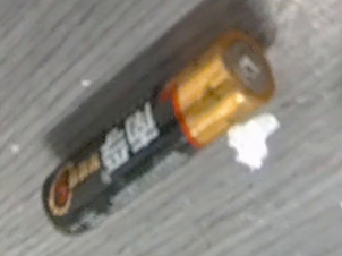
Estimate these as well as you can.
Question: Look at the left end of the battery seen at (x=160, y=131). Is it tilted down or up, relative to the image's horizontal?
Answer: down

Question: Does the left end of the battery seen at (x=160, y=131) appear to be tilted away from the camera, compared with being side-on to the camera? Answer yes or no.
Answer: yes

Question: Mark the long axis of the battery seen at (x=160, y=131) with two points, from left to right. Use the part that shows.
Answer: (x=49, y=218) and (x=264, y=50)

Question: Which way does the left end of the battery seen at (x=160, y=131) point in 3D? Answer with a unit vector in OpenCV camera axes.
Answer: [-0.67, 0.46, 0.58]

